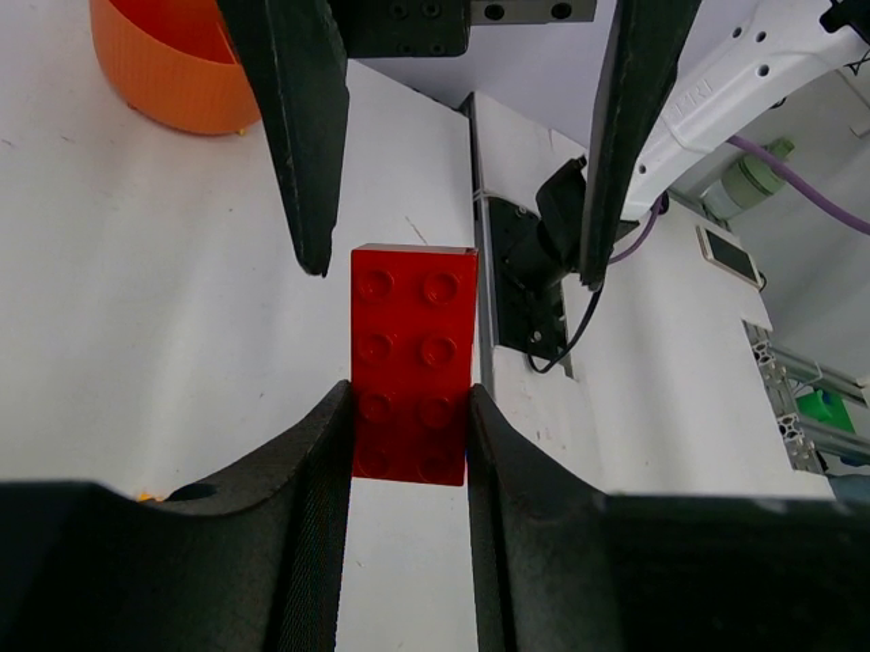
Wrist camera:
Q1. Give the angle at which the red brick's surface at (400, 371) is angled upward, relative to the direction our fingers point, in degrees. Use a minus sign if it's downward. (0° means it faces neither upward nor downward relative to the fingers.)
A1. 39

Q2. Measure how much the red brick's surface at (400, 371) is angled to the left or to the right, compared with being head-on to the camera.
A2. 7° left

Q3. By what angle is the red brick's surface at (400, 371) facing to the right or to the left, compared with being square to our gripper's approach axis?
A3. 4° left

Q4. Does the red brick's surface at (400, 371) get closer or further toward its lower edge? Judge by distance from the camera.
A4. further

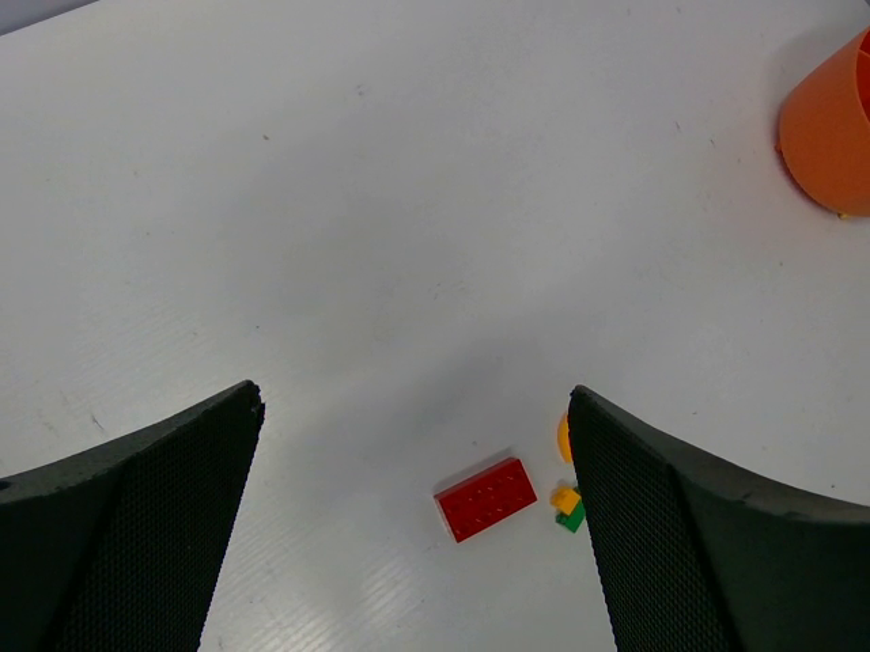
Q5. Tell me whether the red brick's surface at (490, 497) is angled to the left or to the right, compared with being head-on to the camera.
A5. right

